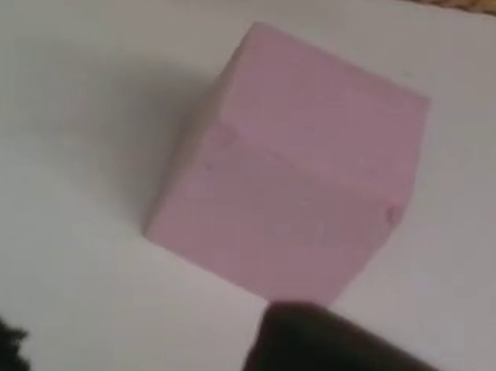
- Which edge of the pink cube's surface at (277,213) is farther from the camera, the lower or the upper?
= The lower edge
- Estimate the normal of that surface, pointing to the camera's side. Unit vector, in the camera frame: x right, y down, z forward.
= [-0.17, 0.61, -0.77]
